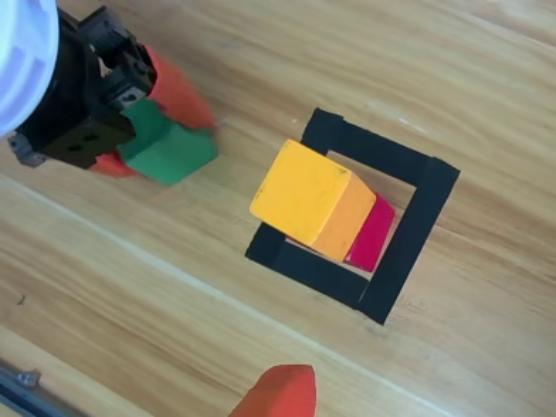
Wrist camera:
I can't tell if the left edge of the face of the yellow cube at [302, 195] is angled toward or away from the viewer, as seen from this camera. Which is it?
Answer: Away from the viewer
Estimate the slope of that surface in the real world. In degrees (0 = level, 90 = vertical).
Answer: 1°
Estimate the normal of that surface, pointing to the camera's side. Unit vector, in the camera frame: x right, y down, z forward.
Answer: x=-0.44, y=-0.27, z=-0.86
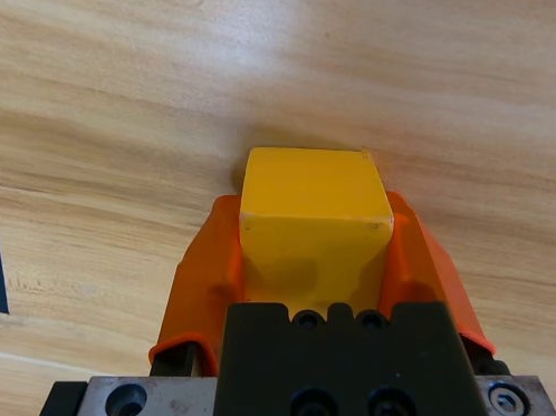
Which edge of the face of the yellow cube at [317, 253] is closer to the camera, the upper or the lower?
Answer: The upper edge
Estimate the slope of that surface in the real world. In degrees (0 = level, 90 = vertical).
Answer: 3°
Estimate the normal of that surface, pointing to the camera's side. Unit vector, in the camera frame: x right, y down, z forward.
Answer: x=-0.03, y=0.55, z=-0.84
